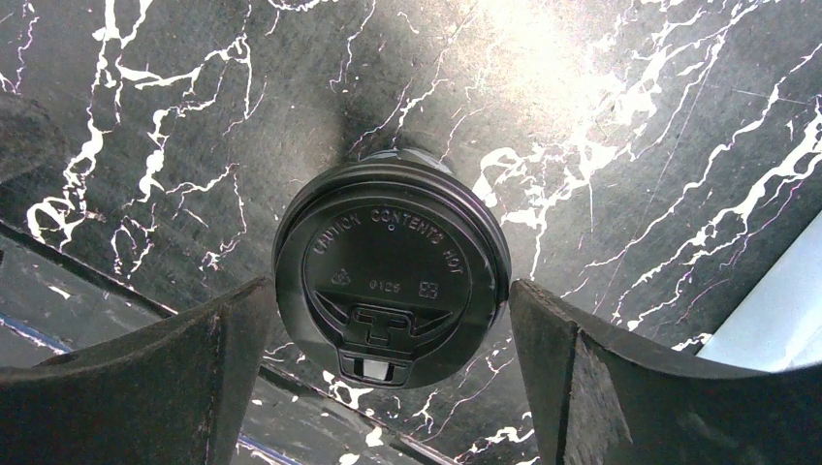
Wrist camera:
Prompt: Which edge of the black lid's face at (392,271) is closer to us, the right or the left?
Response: The right edge.

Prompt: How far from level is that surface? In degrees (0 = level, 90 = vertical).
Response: 4 deg.

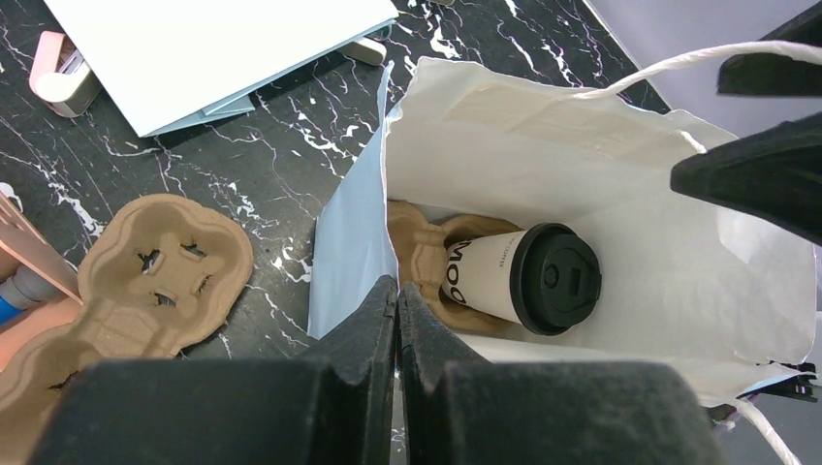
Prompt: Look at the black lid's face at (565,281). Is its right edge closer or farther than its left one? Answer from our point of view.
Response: Farther.

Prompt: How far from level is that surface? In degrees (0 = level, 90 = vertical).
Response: 13 deg.

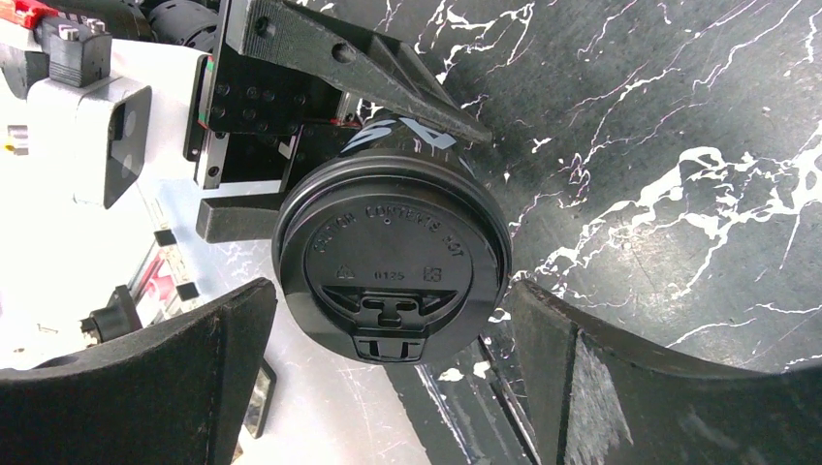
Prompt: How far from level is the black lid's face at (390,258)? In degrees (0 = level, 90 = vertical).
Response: 40 deg.

